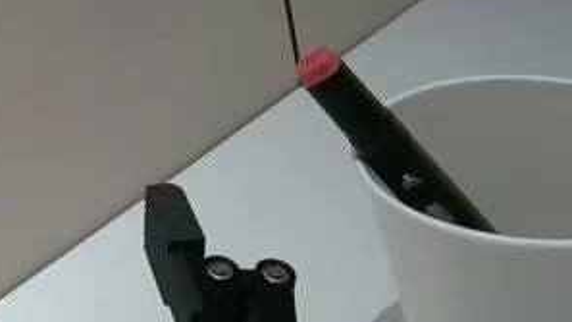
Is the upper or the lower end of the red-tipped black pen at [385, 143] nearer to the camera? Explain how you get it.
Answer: Ends: upper [306, 57]; lower [476, 242]
Axis, lower to upper (right, down, forward): [-0.60, -0.69, -0.41]
Result: Upper
